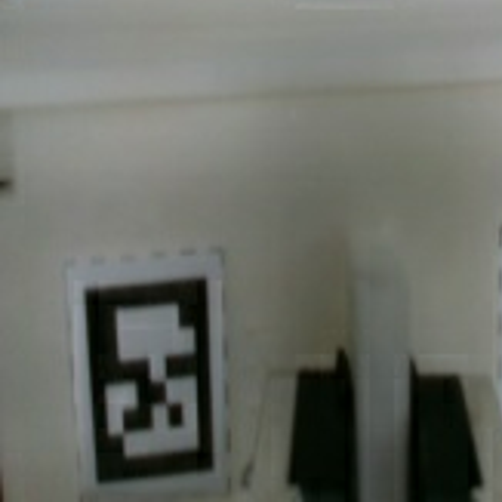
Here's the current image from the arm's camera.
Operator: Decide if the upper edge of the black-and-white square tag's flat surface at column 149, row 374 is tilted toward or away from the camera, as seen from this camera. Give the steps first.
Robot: Normal (right, down, forward): [-0.04, 0.54, -0.84]
Result: toward the camera
